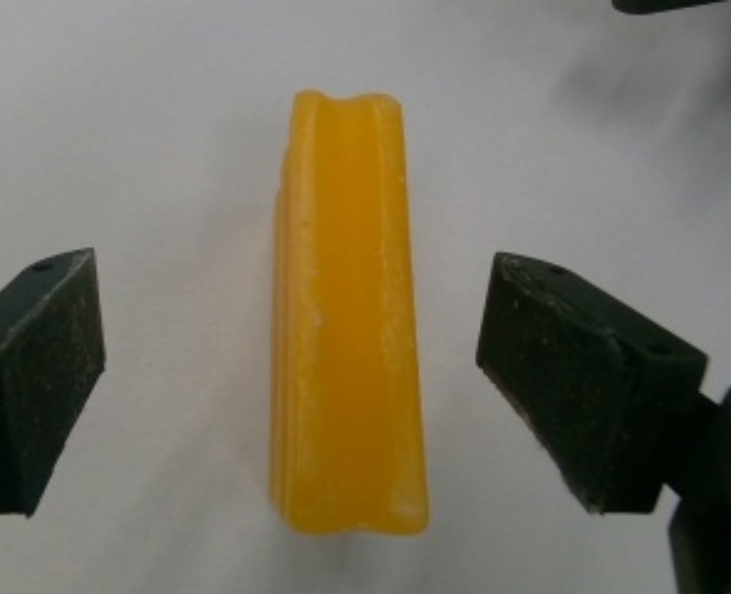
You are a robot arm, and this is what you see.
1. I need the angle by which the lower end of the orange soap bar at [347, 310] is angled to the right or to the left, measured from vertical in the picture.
To the right by 1°
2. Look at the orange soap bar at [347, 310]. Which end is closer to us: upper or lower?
The lower end
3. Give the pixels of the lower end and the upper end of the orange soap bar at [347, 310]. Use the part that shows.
[352, 535] and [342, 89]
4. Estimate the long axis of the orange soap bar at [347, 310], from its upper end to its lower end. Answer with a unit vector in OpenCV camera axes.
[0.03, 0.95, -0.32]
